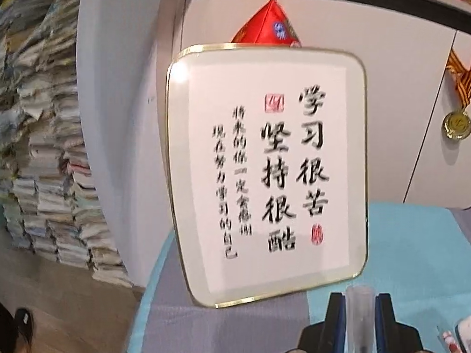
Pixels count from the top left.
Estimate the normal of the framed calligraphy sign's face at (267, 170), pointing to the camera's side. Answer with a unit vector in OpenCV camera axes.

[0.07, 0.07, -1.00]

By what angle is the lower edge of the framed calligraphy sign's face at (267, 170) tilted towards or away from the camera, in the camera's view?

away by 3 degrees

